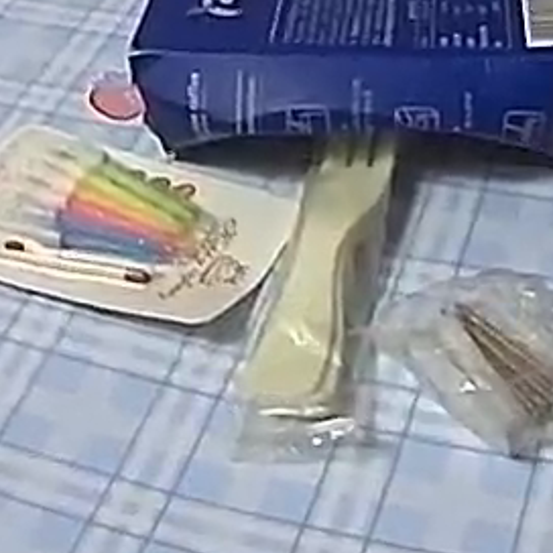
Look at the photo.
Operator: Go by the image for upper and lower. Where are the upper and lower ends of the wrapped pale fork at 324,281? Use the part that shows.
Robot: 358,128 and 289,432
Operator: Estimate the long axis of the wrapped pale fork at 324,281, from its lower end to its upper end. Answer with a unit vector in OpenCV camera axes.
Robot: [0.20, -0.75, 0.63]
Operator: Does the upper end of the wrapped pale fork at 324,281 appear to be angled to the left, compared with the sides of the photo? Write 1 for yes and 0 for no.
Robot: 0
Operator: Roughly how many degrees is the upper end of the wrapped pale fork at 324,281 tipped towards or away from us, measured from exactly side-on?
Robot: Away by 40°
